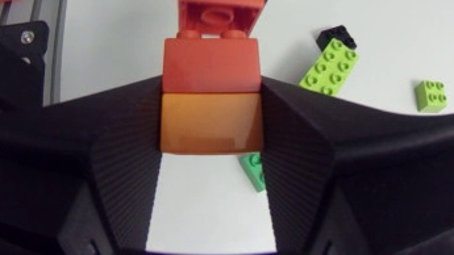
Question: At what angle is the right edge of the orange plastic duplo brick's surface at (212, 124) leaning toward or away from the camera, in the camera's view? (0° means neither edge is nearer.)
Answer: away from the camera by 3 degrees

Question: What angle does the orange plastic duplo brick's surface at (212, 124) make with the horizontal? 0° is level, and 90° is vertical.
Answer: 13 degrees

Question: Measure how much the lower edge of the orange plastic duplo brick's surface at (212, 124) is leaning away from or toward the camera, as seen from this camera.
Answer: toward the camera by 6 degrees

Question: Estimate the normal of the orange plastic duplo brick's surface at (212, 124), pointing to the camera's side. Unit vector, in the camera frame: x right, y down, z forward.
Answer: [0.09, -0.10, -0.99]

